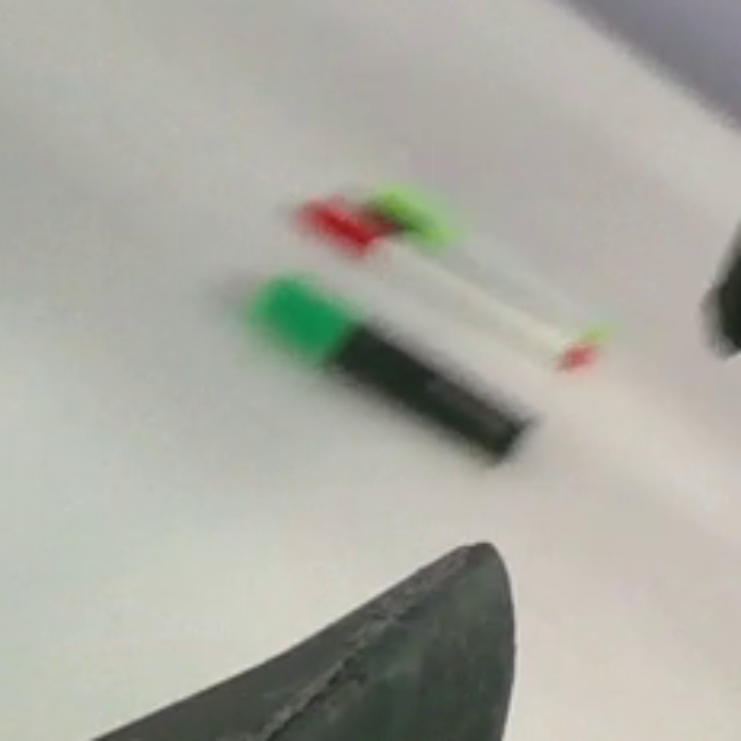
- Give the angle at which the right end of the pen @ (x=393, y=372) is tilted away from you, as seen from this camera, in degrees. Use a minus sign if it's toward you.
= -11
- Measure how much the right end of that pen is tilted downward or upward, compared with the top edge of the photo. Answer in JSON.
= {"direction": "down", "degrees": 31}
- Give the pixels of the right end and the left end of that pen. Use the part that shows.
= (x=518, y=445) and (x=261, y=294)
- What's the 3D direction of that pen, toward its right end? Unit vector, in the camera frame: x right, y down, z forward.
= (0.83, 0.52, -0.20)
